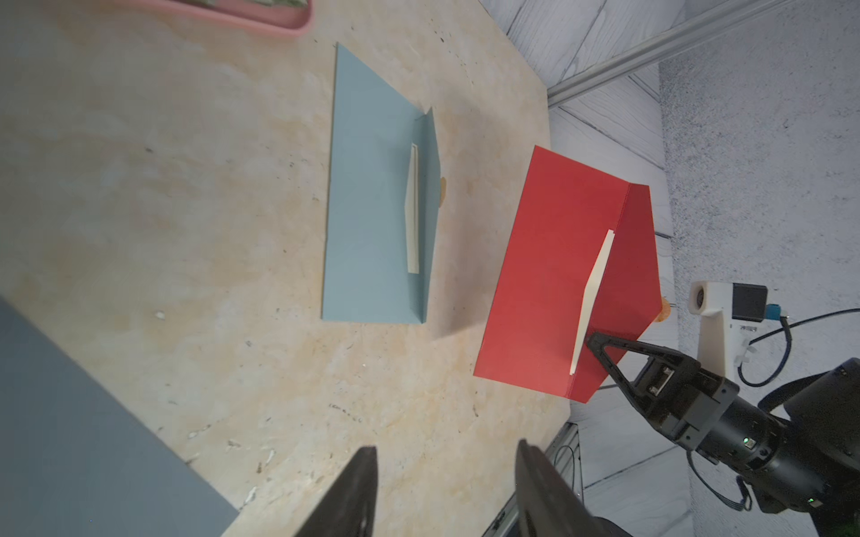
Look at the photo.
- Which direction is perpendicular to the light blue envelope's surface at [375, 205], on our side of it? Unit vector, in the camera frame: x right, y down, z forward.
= x=0.76, y=-0.08, z=-0.65
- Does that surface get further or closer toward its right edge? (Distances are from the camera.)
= further
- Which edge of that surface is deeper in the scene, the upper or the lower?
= upper
